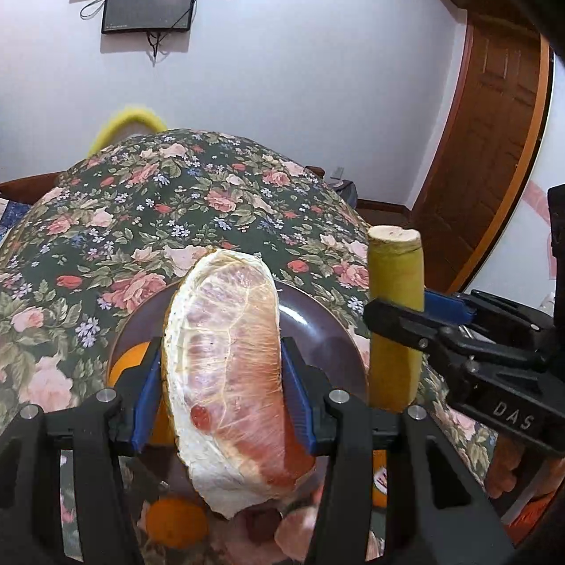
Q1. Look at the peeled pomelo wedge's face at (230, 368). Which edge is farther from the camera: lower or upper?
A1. Upper

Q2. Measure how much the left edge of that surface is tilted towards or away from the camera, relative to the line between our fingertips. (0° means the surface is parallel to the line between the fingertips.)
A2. Towards by 11°

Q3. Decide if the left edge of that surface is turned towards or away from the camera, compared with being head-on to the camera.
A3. Towards

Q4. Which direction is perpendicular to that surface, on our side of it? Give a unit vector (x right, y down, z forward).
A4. x=0.37, y=-0.51, z=-0.77

